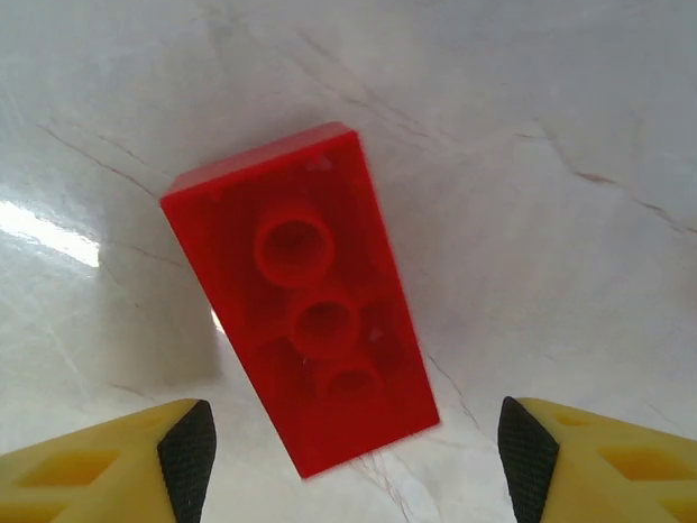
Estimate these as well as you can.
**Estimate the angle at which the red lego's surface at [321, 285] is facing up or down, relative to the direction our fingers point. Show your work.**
Normal (right, down, forward): x=0.16, y=0.37, z=-0.91
Fingers: x=0.01, y=-0.45, z=0.89
Result: 5° up

